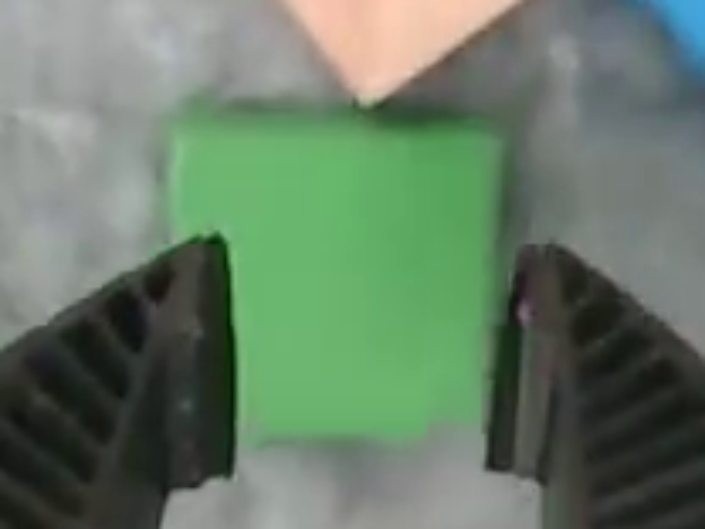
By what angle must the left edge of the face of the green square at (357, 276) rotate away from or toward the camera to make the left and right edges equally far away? Turn it away from the camera by 3°.
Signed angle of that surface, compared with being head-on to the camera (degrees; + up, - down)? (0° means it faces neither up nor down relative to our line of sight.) -20
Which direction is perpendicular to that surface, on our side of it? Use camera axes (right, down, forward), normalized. (0.04, 0.33, -0.94)
